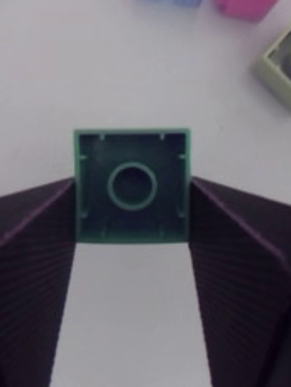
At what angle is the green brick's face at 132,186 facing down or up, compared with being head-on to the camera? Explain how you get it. Normal (right, down, forward): (0.01, 0.13, -0.99)
Result: down by 7 degrees
